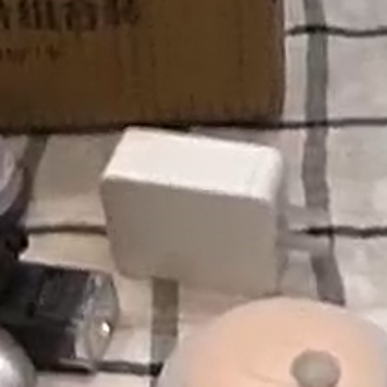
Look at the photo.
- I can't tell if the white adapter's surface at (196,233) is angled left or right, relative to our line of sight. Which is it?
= left
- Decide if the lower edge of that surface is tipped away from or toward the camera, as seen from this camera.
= away
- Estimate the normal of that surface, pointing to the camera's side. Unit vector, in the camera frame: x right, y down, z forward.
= (-0.26, 0.67, -0.70)
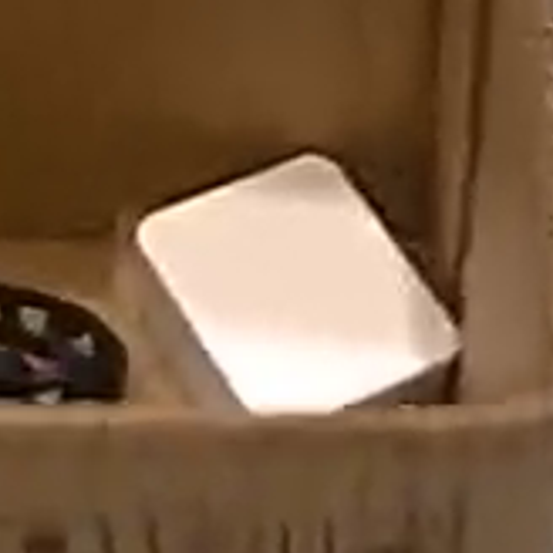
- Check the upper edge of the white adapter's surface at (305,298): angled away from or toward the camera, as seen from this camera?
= away
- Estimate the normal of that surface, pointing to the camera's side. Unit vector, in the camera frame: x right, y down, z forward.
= (0.07, -0.58, -0.81)
